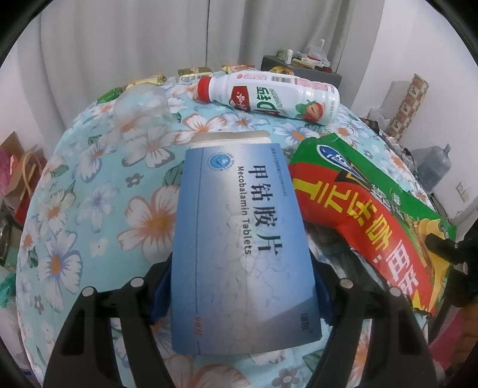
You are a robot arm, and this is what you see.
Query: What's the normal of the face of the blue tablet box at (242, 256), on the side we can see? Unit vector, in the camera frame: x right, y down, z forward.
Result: [0.01, -0.58, -0.82]
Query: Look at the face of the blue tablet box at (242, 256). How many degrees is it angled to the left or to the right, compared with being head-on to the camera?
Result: 1° right.
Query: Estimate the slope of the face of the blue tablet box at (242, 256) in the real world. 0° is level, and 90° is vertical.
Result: 4°.
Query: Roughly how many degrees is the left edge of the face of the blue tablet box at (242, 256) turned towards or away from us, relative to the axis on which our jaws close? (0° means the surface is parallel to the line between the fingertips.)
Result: 0°.
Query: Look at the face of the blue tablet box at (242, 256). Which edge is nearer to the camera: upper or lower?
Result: Lower.
